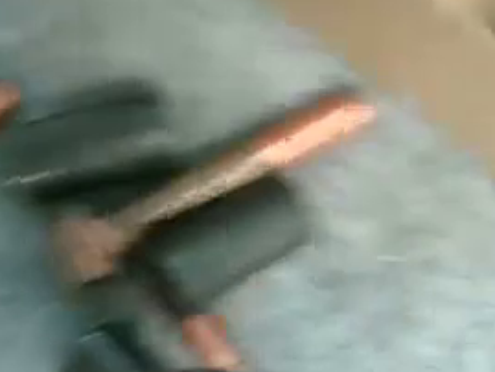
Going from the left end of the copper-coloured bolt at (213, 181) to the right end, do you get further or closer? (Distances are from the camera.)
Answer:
further
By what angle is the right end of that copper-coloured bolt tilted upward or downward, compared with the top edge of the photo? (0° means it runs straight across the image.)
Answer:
27° up
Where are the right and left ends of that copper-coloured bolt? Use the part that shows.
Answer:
(369, 99) and (60, 260)
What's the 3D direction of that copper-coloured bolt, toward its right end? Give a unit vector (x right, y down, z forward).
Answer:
x=0.87, y=-0.44, z=0.23
